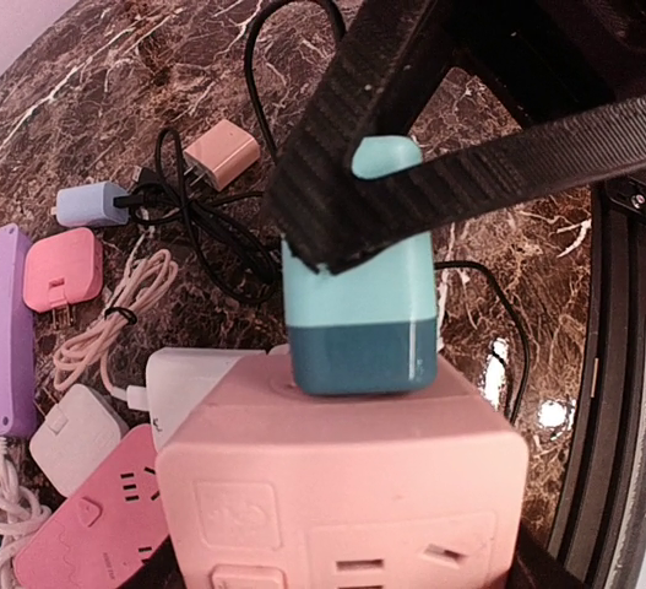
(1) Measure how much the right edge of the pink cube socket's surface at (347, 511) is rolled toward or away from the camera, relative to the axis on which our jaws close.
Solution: 2 degrees away
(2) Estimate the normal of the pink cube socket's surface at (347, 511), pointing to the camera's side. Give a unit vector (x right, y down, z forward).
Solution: [-0.02, 0.01, -1.00]
